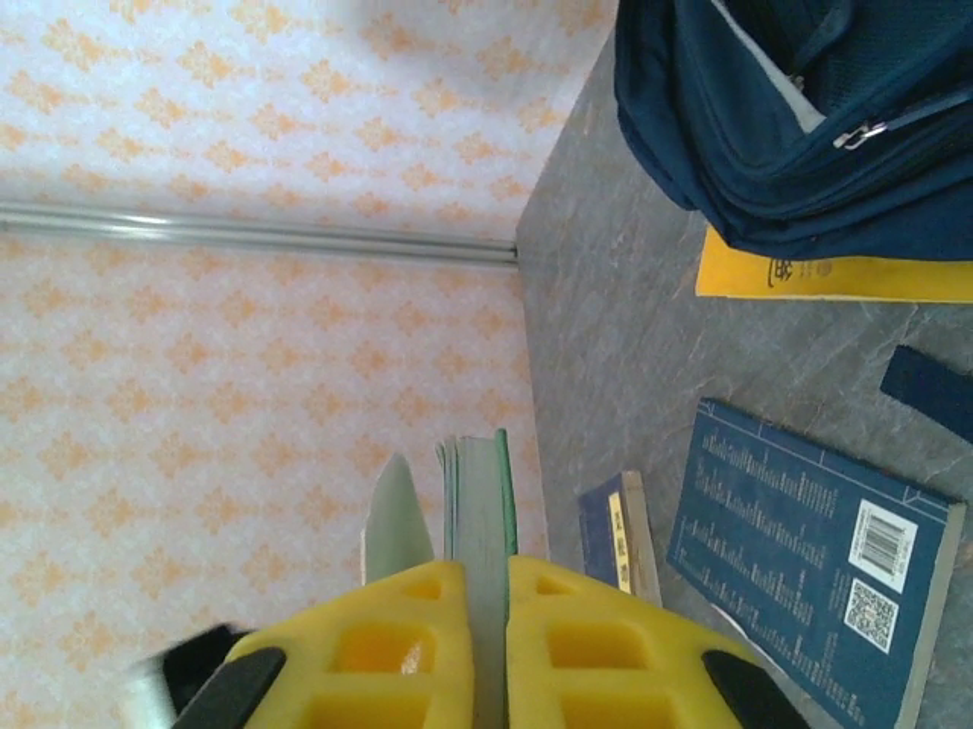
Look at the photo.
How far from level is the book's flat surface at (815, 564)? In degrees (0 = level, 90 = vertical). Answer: 1 deg
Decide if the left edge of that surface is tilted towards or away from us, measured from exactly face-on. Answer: Away from us
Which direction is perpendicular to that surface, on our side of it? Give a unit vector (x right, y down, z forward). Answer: x=-0.96, y=-0.07, z=-0.26
